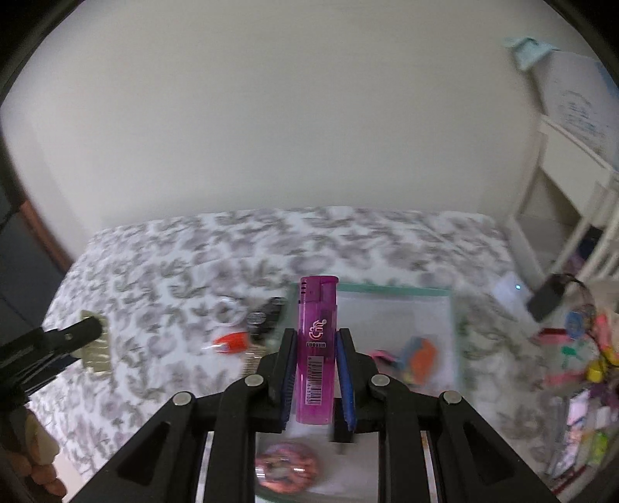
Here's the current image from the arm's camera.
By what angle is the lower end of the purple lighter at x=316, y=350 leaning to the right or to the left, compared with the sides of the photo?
0°
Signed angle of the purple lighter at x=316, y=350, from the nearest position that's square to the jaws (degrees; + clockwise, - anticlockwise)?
0
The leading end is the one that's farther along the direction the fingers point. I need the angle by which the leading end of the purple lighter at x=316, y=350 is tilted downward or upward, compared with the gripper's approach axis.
up by 59°
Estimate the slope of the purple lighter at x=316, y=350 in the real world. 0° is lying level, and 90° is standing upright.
22°
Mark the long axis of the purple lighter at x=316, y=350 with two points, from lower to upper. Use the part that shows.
x=316, y=424 and x=317, y=275
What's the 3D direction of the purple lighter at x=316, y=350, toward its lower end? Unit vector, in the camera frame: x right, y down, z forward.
[-0.01, 0.93, -0.36]
